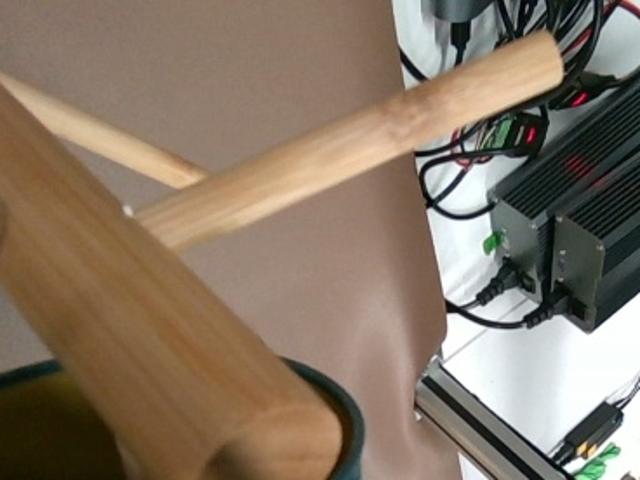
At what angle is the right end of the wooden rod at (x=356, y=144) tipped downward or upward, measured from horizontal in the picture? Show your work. Ends: right (x=559, y=53); left (x=151, y=238)
Result: upward by 24°
